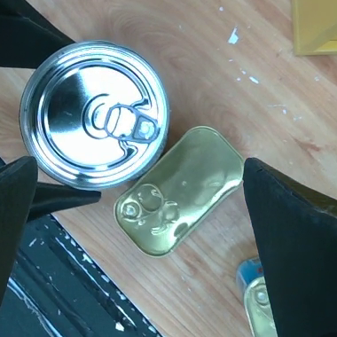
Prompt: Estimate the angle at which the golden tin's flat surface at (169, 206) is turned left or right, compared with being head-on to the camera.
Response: left by 1 deg

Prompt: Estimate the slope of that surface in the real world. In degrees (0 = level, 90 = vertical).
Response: 2 deg

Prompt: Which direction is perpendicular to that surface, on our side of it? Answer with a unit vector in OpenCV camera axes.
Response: (-0.01, 0.03, -1.00)

